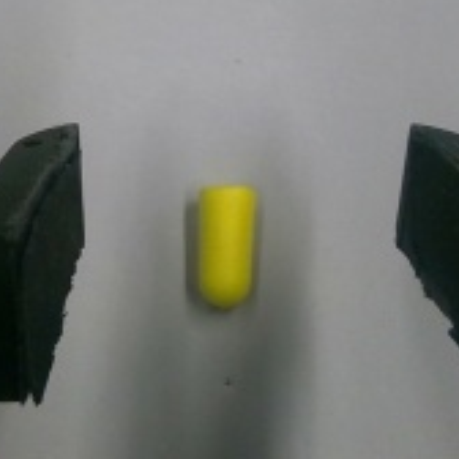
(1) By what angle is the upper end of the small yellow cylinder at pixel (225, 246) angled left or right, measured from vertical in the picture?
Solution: 0 deg
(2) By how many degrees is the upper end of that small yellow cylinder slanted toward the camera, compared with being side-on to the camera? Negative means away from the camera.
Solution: -2
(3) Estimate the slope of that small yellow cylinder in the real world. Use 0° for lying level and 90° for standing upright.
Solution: 7 deg
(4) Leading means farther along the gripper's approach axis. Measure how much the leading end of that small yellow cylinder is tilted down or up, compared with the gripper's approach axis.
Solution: 60 deg up
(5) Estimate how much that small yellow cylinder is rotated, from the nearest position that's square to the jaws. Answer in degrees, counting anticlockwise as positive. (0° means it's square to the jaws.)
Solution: -1
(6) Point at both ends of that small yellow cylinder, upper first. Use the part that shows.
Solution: (226, 186) and (225, 307)
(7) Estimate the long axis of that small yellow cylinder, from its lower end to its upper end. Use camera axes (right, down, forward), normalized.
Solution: [0.01, -1.00, 0.06]
